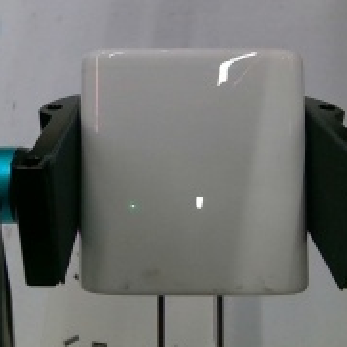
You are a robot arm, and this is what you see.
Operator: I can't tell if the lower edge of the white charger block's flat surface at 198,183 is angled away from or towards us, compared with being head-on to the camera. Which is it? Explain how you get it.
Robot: Normal (right, down, forward): (0.04, 0.13, -0.99)
Result: away
